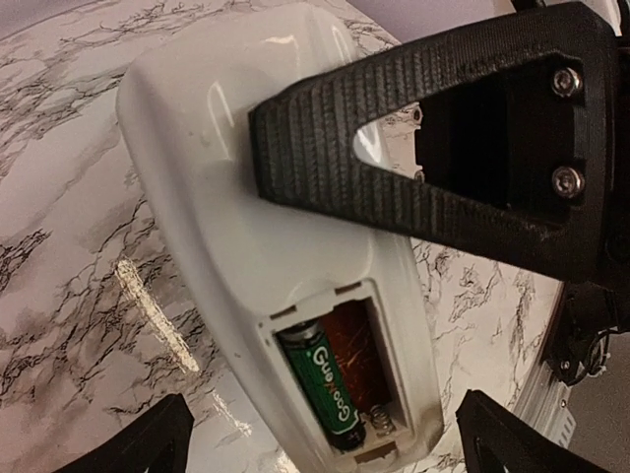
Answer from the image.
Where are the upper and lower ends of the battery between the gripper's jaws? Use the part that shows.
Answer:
x=298, y=324 and x=353, y=449
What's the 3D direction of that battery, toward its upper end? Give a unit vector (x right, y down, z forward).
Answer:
[-0.32, -0.92, -0.25]
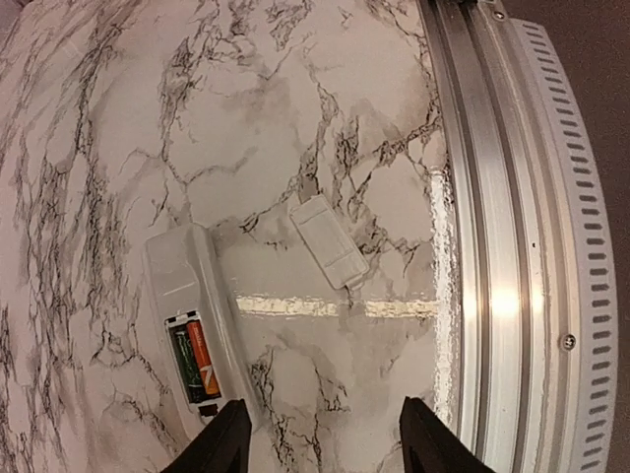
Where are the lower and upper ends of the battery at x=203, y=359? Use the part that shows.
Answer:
x=215, y=397 and x=192, y=321
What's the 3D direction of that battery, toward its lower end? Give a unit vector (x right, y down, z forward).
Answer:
[0.31, 0.92, -0.25]
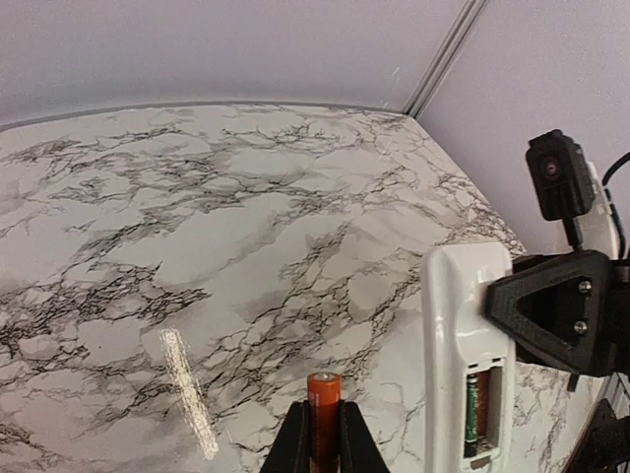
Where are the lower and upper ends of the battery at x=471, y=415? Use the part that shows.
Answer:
x=469, y=456 and x=472, y=374
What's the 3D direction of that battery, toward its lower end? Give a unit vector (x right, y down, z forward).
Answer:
[0.06, 0.98, -0.17]
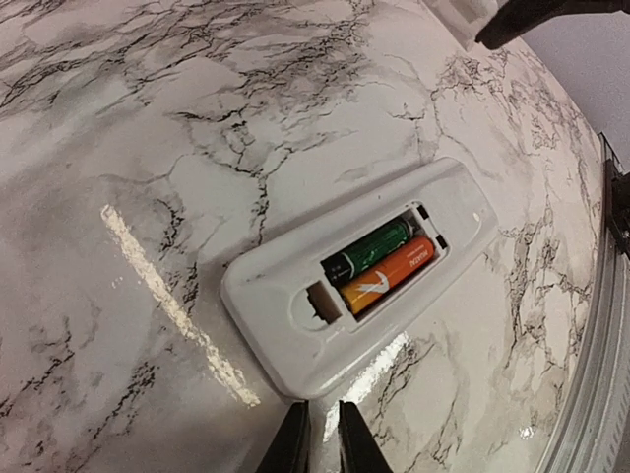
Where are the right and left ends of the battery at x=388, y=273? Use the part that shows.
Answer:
x=430, y=242 and x=345, y=304
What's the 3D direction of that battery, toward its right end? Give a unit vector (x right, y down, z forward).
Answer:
[0.78, -0.42, 0.47]
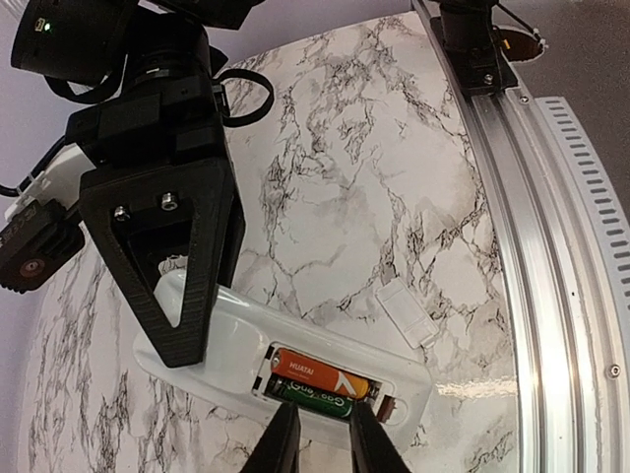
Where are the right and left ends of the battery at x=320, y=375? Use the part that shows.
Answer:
x=369, y=391 and x=271, y=357
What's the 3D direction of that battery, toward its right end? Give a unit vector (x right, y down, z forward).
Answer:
[0.90, 0.41, 0.11]
